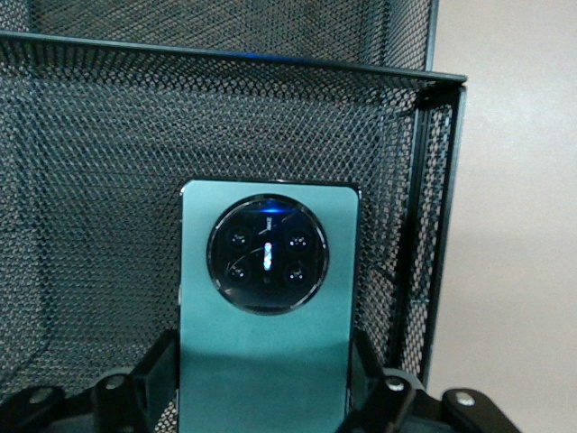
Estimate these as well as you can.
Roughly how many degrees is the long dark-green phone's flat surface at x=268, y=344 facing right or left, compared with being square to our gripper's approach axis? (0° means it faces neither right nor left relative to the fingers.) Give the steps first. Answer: Normal (right, down, forward): [0.05, 0.13, -0.99]
Fingers: [0.00, -0.11, 0.99]
Result: Right by 2°.
